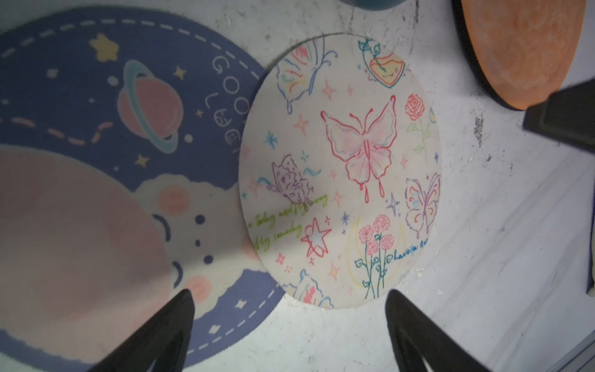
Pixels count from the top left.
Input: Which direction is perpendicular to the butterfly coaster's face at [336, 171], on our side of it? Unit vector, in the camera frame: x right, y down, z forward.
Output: x=0.36, y=0.10, z=-0.93
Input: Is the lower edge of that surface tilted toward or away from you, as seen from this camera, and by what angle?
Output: Away by 3°
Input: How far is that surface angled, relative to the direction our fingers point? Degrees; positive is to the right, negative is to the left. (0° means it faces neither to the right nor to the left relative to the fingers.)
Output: 22
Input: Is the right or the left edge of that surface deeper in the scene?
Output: Right
